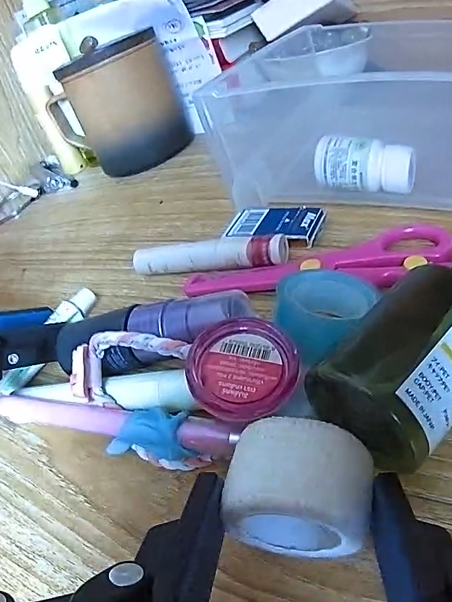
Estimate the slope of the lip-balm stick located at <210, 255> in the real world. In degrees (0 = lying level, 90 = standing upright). 1 degree
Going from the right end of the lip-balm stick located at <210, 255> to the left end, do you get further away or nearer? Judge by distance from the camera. Further away
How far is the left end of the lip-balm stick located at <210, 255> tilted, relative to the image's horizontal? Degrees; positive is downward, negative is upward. 5
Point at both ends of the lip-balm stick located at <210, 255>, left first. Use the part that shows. <132, 263> and <288, 250>
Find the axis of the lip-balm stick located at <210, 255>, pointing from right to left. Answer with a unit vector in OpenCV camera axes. x=-0.88, y=0.02, z=0.47
